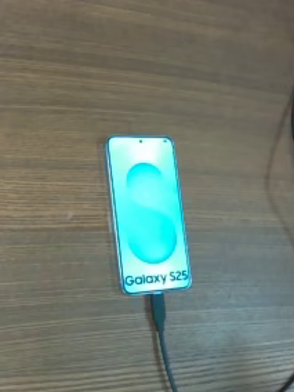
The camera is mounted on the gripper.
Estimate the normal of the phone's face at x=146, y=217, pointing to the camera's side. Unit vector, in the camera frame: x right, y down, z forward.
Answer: x=0.44, y=-0.23, z=-0.87
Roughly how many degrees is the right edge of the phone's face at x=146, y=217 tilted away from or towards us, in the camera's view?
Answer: Away from us by 27 degrees
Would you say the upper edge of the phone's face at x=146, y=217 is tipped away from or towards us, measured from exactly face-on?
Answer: Away from us
